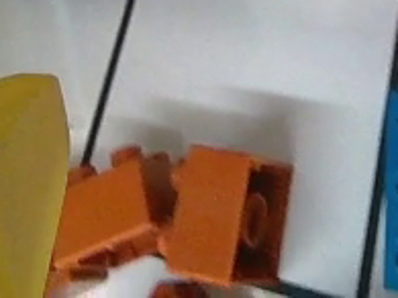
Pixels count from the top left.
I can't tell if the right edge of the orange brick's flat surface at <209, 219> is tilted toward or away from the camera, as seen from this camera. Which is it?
Toward
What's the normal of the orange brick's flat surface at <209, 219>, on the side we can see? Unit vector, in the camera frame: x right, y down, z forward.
[-0.46, -0.12, -0.88]
